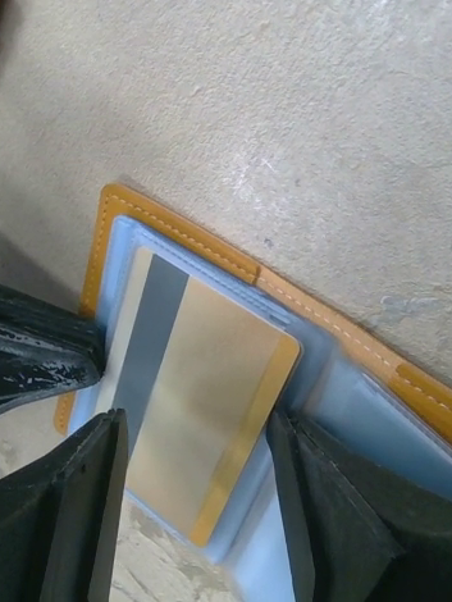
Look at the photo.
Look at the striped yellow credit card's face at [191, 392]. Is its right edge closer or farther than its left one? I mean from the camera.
Closer.
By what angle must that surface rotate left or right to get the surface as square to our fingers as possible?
Turn it 37 deg right.
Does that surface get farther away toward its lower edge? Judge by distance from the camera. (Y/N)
Y
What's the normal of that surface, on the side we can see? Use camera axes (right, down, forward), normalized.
(-0.52, 0.24, -0.82)
